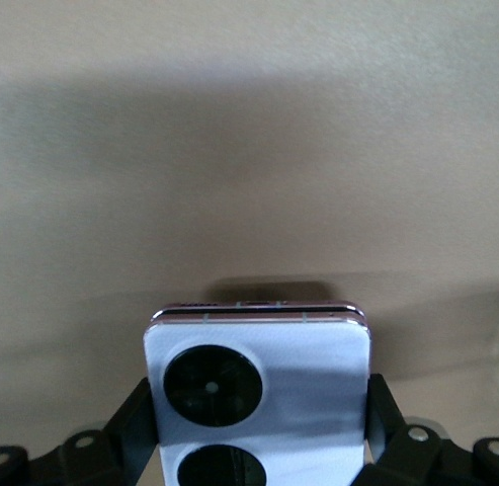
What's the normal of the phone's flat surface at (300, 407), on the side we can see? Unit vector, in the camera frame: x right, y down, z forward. [-0.05, 0.25, -0.97]
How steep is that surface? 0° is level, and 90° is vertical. 4 deg
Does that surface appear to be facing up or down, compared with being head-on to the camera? Down
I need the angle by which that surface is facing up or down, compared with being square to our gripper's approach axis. Down by 8 deg
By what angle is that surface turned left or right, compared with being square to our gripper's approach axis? Right by 2 deg
